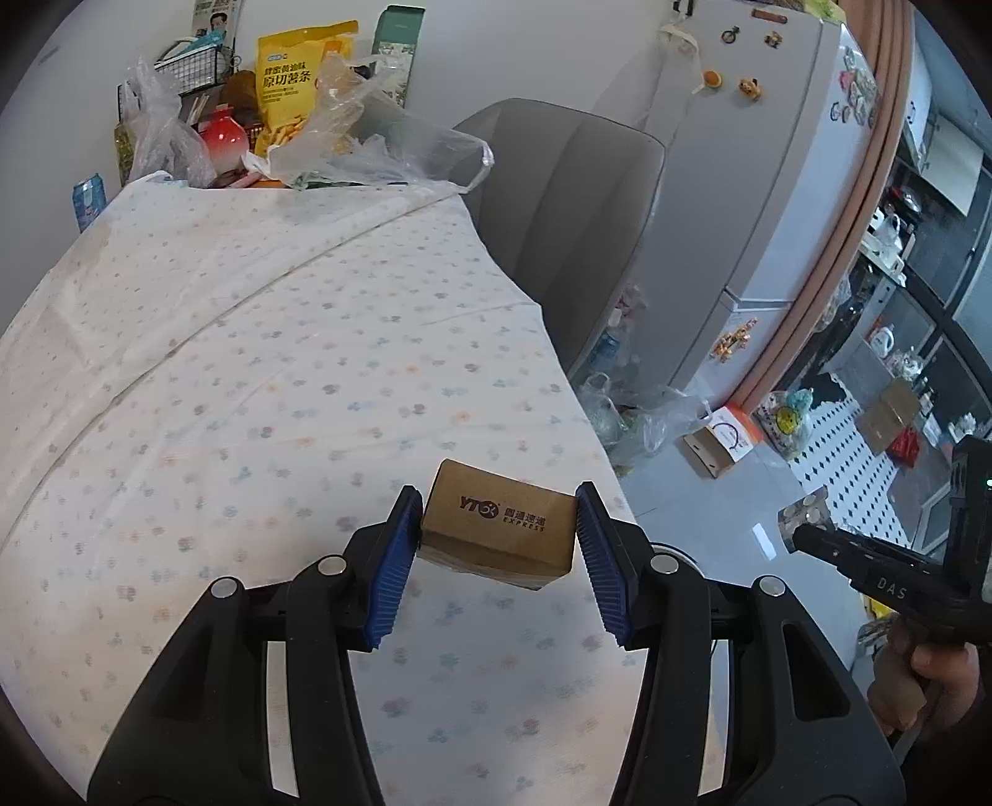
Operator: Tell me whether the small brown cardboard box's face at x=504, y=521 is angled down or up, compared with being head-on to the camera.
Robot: Up.
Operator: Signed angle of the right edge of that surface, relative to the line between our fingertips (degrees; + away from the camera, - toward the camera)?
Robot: 8
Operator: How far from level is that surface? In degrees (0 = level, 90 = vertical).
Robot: 12°.
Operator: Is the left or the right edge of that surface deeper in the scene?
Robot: The right edge.
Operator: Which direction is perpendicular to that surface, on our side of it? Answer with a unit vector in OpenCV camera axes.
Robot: (0.16, -0.49, -0.86)
